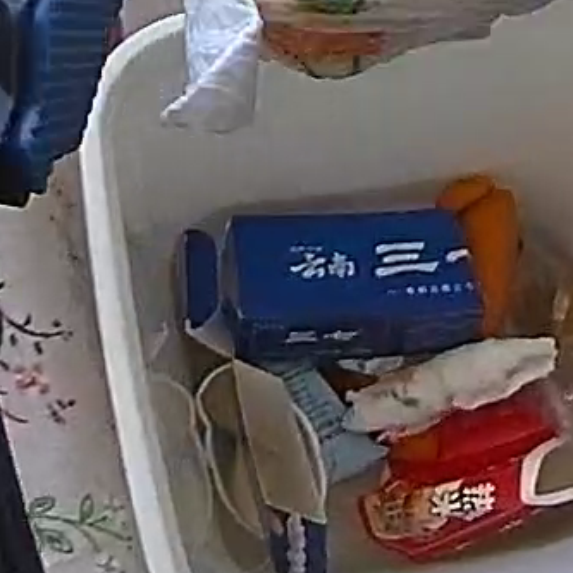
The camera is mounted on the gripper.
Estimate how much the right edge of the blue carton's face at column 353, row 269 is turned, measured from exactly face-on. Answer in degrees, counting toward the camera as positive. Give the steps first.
Normal (right, down, forward): (0.05, -0.38, -0.93)
Result: -6
